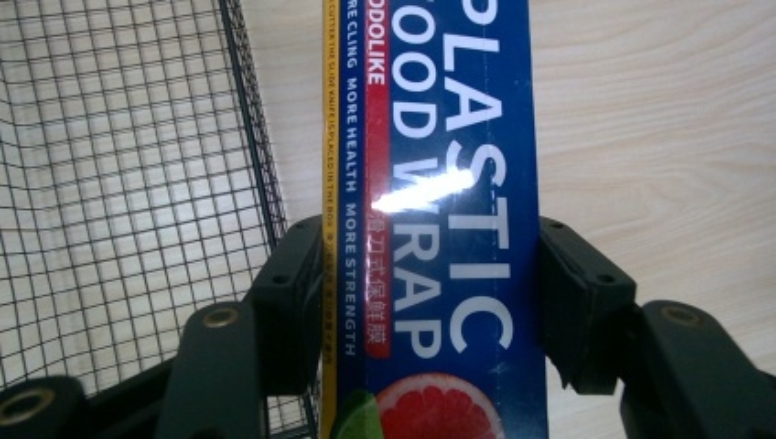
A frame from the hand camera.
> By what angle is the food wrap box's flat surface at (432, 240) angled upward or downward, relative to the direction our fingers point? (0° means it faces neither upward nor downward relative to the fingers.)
up by 28 deg
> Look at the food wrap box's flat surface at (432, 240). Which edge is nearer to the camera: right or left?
left
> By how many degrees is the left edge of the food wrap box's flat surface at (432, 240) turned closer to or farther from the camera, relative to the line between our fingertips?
closer by 9 deg
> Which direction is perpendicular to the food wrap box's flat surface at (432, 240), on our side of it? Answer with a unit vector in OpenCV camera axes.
x=0.16, y=-0.17, z=-0.97
